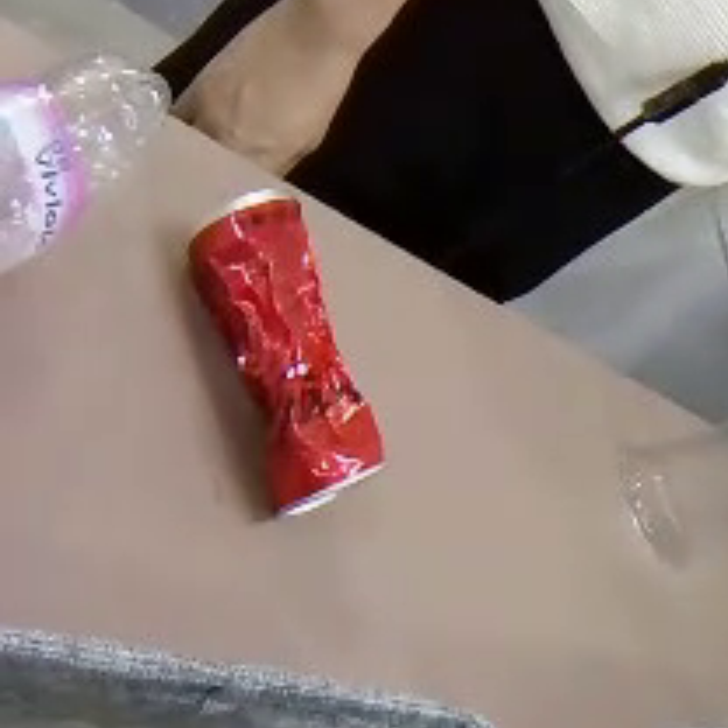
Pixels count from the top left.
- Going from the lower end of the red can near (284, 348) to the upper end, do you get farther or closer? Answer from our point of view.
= Farther
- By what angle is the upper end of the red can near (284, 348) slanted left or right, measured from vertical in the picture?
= Left by 20 degrees
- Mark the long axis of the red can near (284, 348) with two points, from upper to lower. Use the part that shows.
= (235, 202) and (340, 493)
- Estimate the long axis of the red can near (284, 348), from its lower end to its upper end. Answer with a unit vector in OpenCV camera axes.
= x=-0.39, y=-0.90, z=0.21
